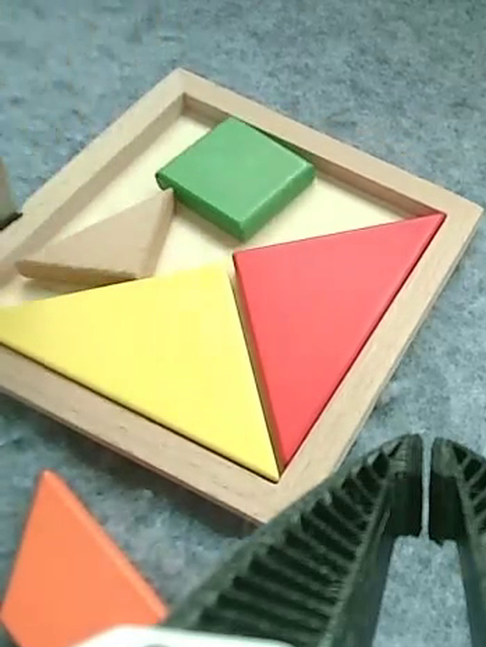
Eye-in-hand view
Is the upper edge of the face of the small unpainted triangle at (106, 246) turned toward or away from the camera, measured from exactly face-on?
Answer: away
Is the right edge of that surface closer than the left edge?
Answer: yes
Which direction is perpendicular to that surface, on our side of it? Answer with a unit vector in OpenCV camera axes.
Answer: (-0.11, -0.55, -0.83)
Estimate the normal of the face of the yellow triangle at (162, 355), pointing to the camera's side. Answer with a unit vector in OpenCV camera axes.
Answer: (-0.14, -0.49, -0.86)
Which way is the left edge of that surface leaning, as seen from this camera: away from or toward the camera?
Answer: away
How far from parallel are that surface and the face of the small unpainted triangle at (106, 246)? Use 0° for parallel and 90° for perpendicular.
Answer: 5 degrees
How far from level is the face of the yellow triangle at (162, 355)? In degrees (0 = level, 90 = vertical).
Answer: 0 degrees
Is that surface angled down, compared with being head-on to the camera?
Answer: no
